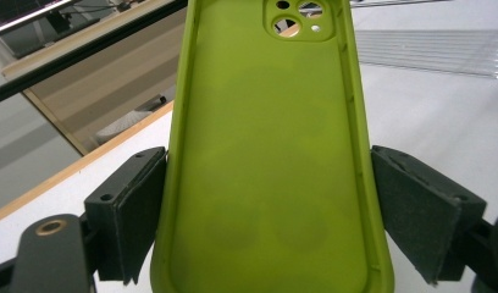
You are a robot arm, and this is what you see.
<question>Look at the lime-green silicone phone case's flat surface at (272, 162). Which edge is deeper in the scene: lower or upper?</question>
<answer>The upper edge</answer>
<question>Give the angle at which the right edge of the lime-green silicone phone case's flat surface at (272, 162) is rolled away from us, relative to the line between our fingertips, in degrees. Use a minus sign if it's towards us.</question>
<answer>-1</answer>
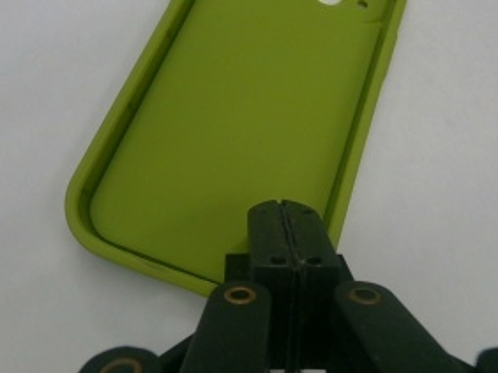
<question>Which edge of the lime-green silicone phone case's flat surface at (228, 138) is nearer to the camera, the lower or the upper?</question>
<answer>The lower edge</answer>
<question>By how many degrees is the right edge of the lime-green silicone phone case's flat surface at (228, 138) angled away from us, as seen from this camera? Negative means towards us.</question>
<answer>4</answer>
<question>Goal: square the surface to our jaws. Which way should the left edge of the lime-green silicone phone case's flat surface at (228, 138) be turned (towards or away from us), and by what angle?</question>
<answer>Turn it 6 degrees away from us</answer>
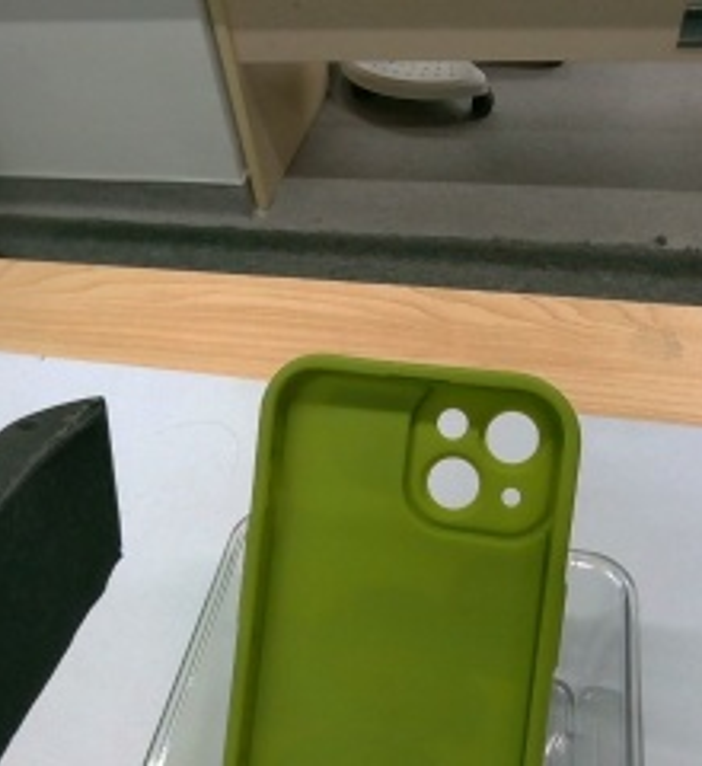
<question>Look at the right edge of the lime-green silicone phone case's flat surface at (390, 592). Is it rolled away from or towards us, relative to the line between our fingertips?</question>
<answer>Towards us</answer>
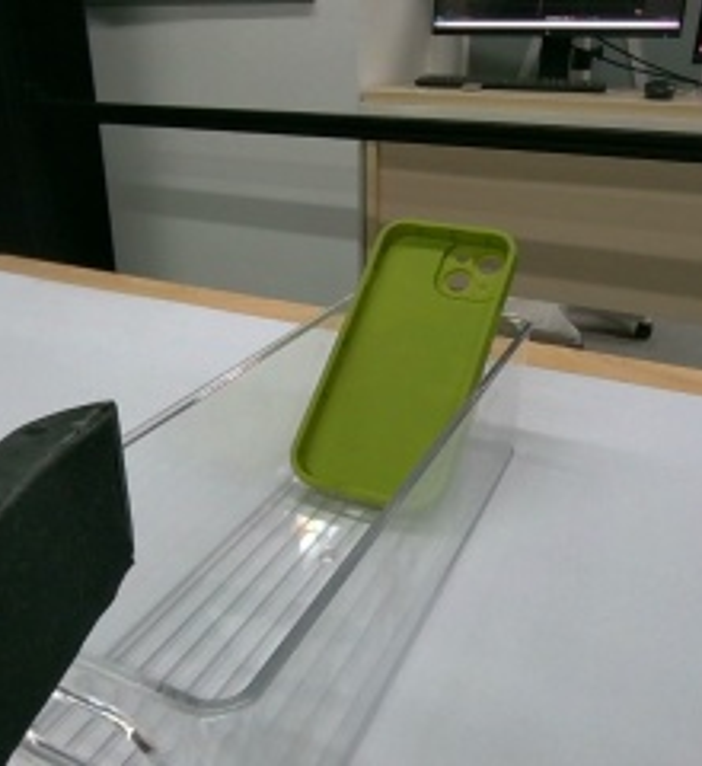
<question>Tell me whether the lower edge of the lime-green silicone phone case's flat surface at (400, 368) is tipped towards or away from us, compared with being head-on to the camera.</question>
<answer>Towards us</answer>
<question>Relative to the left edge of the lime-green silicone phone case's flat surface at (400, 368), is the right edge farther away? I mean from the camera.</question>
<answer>No</answer>
